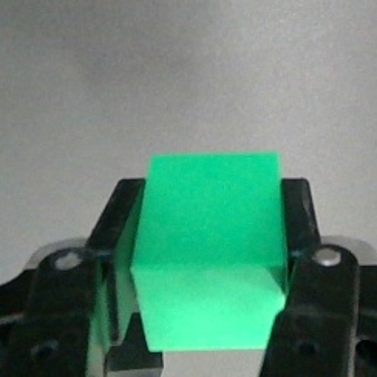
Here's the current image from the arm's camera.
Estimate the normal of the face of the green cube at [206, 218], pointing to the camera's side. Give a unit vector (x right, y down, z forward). x=-0.07, y=-0.65, z=-0.75
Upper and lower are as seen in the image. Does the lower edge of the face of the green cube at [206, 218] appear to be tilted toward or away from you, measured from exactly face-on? toward
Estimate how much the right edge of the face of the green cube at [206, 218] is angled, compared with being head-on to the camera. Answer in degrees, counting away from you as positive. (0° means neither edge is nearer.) -4
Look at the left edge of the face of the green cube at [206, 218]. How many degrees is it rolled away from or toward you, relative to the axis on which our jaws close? toward by 1°
